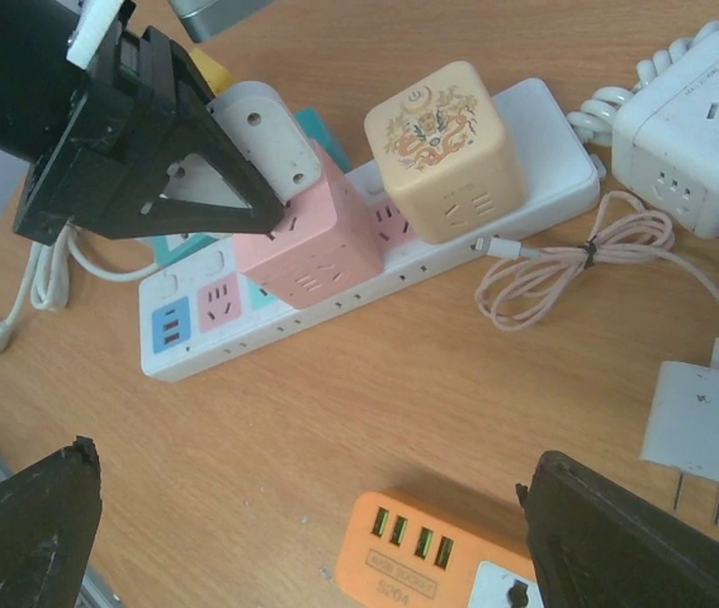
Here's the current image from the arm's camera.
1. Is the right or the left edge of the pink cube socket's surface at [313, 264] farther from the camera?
The right edge
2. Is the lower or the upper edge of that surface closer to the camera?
The upper edge
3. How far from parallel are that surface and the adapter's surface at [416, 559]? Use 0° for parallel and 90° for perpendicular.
88 degrees
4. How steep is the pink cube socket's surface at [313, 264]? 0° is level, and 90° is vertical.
88 degrees
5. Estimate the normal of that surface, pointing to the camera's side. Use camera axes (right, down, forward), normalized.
[0.22, 0.85, -0.47]
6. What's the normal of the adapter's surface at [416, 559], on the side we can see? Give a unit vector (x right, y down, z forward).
[-0.40, -0.33, -0.85]
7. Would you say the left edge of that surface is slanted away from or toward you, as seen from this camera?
Away from me
